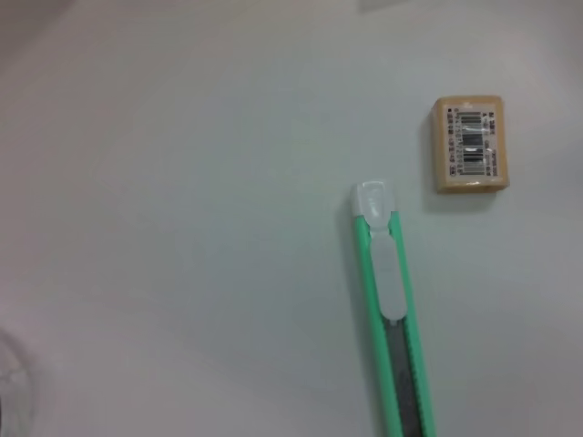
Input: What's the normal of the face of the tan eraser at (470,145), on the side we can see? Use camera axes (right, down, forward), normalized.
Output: [-0.01, -0.17, -0.99]
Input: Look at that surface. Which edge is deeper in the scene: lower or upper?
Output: upper
